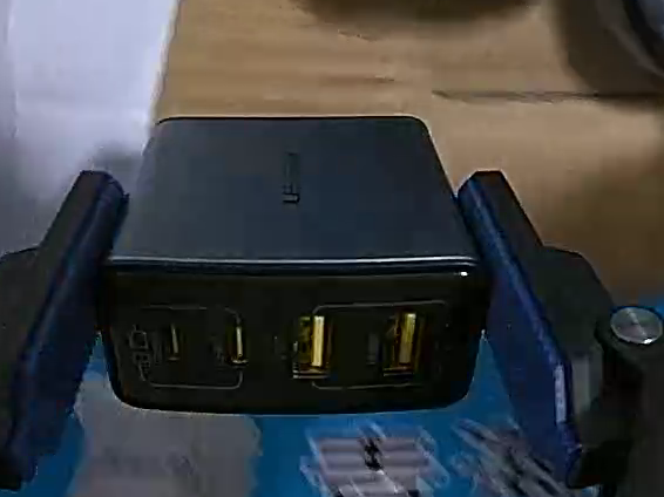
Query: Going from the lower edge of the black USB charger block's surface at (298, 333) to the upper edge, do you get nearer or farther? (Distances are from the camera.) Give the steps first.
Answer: Normal (right, down, forward): (0.12, 0.52, -0.85)
Result: Nearer.
